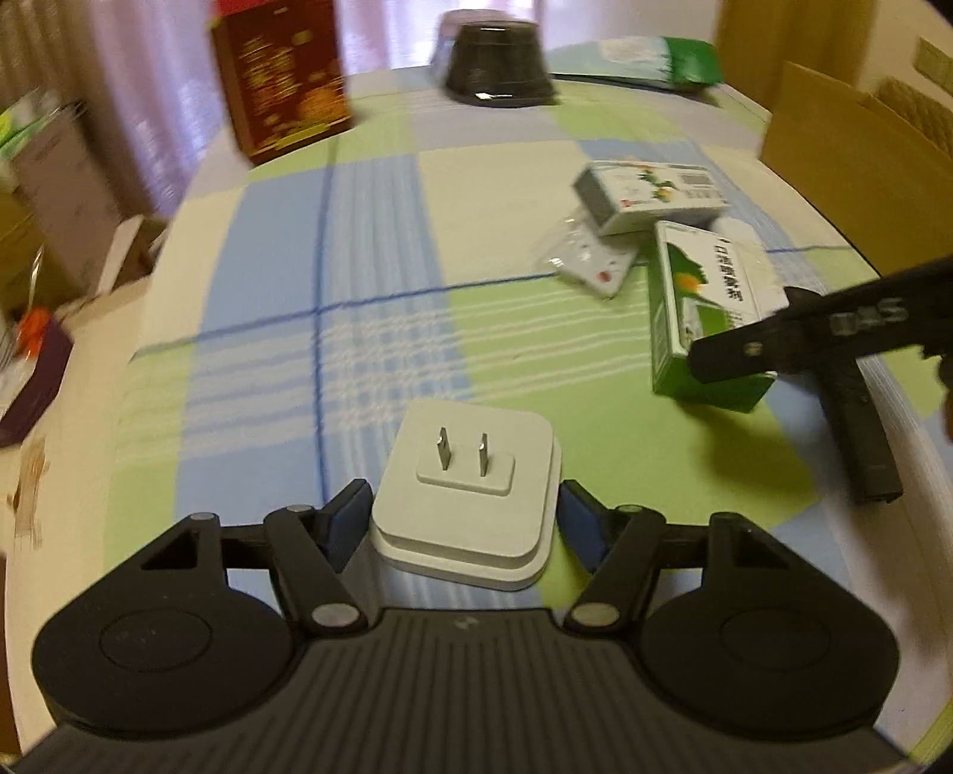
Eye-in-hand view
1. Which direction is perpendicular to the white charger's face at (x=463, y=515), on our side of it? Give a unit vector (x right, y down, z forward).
x=0.01, y=-0.60, z=-0.80
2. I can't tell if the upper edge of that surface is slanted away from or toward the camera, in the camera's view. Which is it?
Away
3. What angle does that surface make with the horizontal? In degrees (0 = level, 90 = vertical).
4°
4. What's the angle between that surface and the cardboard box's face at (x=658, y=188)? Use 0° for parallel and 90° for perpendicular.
25°
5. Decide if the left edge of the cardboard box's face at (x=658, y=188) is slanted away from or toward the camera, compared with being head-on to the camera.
Toward
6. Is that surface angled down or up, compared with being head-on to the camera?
Up
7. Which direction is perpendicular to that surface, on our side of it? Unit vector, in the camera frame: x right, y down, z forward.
x=0.30, y=-0.30, z=-0.90
